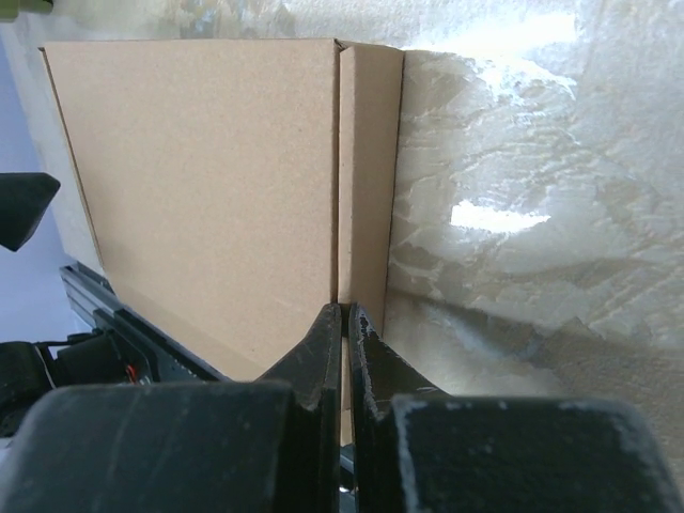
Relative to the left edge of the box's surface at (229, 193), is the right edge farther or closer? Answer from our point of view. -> closer
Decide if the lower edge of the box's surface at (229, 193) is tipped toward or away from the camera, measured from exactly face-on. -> away
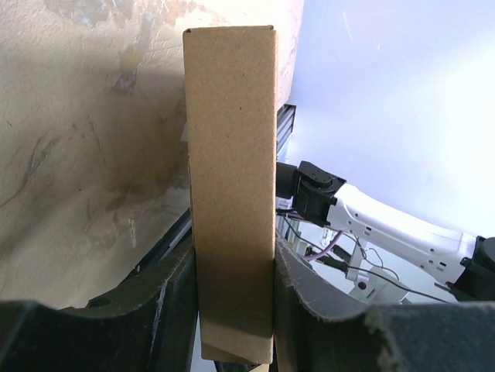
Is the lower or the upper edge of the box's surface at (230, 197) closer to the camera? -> upper
